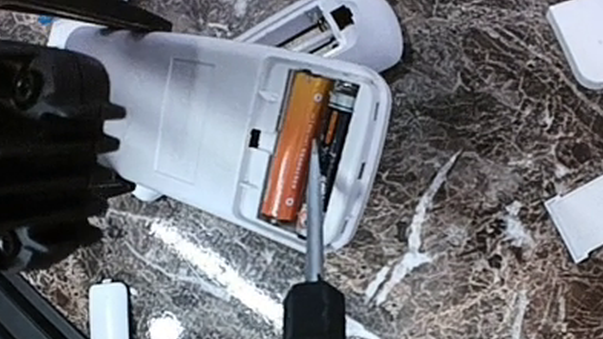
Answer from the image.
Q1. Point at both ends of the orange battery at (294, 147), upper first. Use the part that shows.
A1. (313, 74) and (276, 221)

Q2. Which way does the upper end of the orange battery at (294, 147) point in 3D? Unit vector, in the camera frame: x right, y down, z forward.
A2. x=0.23, y=-0.96, z=-0.16

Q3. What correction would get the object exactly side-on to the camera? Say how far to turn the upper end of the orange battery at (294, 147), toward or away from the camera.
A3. Turn it away from the camera by 7 degrees

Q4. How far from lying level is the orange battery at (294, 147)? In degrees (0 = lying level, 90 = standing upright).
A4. 11 degrees

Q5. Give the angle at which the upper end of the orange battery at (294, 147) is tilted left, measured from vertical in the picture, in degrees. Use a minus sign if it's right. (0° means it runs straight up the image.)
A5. -14

